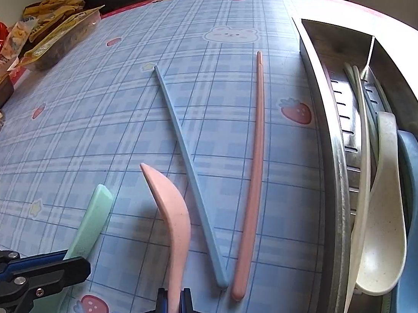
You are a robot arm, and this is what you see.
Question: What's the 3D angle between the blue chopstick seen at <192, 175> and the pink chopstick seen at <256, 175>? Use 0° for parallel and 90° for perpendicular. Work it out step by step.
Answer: Ends: lower <222, 289>; upper <155, 65>
Axis, upper to lower (right, down, forward): [0.27, 0.76, -0.59]
Other ends: upper <259, 51>; lower <236, 300>
Other axis, lower to upper: [0.17, -0.82, 0.55]
Result: 26 degrees

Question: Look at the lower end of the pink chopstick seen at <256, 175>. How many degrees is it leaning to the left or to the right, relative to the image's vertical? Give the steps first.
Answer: Ends: lower <236, 300>; upper <259, 51>
Result: left by 5 degrees

